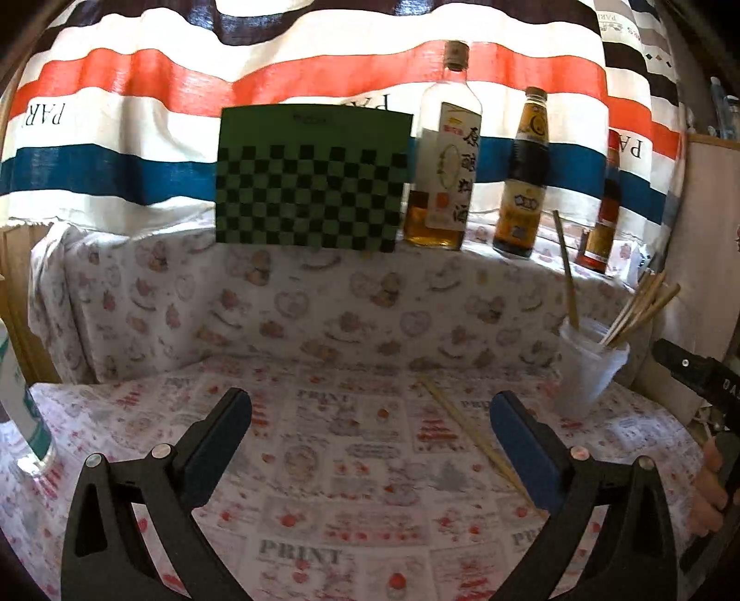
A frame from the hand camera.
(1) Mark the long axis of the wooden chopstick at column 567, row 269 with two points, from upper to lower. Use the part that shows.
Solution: column 554, row 210 and column 574, row 330
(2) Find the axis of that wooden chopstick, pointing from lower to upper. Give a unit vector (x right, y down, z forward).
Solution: x=-0.32, y=-0.93, z=-0.17
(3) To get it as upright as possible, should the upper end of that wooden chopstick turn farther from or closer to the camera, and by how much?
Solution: Turn it 9° farther from the camera.
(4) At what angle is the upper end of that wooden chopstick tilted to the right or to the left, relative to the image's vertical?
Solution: 9° left.
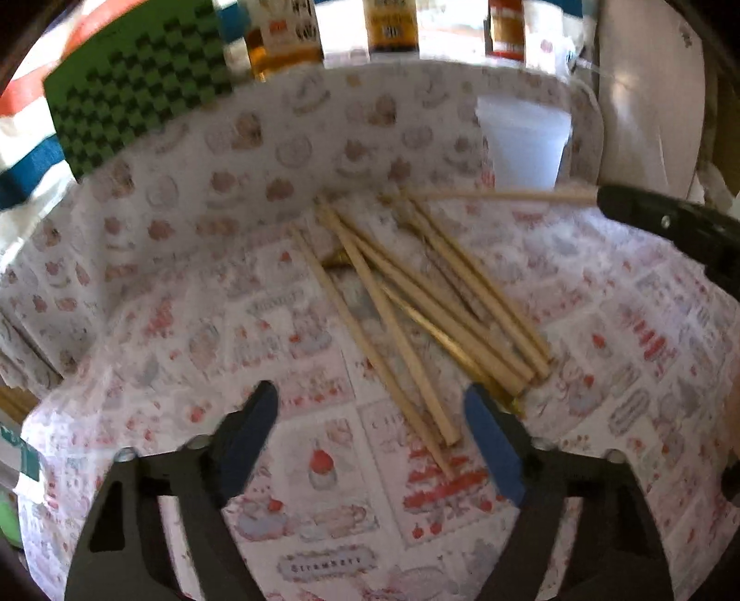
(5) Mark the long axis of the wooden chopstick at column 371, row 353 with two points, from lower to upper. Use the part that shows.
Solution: column 453, row 477 and column 291, row 226
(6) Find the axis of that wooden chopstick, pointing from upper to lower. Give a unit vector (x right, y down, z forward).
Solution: x=0.46, y=0.61, z=-0.65
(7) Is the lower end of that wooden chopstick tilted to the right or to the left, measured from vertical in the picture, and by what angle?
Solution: 33° right.
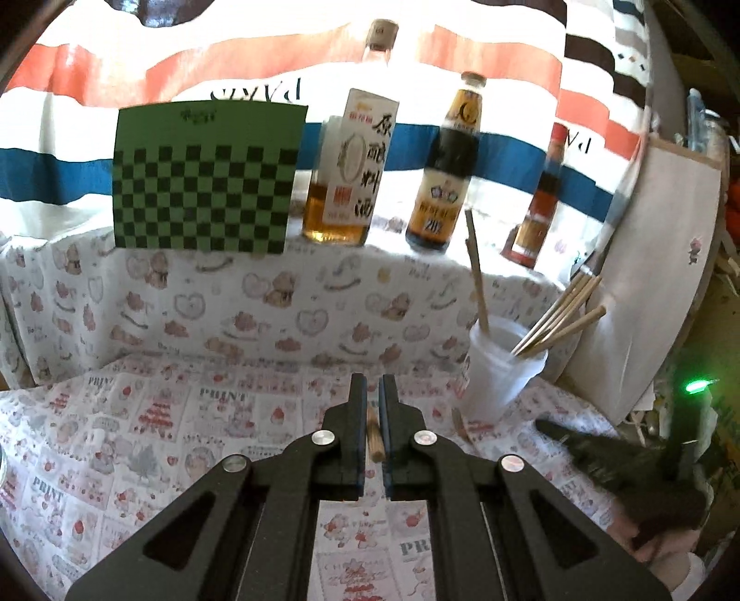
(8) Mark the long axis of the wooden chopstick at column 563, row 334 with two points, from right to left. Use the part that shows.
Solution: column 605, row 308 and column 519, row 358
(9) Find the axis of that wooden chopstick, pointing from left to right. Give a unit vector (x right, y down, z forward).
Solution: x=0.03, y=-0.42, z=-0.91
